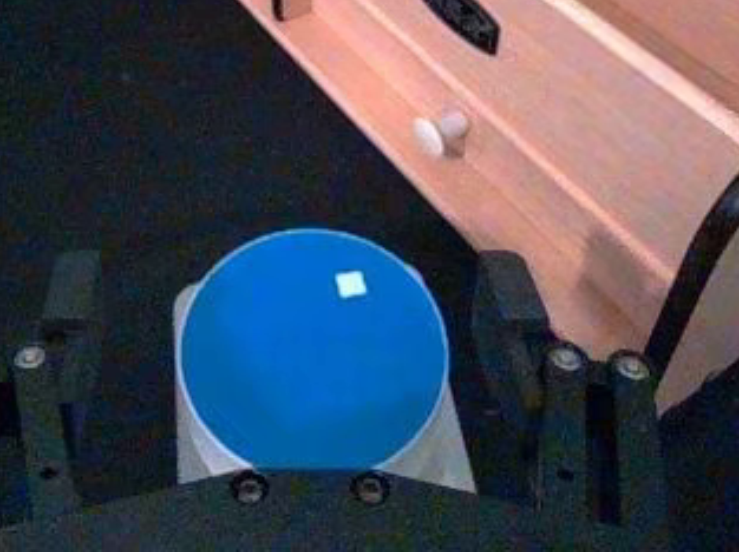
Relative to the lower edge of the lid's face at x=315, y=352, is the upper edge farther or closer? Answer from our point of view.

farther

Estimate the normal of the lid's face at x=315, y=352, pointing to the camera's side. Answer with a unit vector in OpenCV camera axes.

(0.03, -0.55, -0.83)

